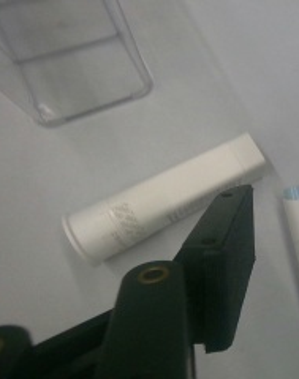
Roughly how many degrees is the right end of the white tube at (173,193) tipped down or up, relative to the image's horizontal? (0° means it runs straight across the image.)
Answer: 27 degrees up.
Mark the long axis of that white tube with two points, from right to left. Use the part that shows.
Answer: (259,149) and (72,245)
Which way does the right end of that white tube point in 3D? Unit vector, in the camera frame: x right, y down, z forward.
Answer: [0.88, -0.47, -0.01]
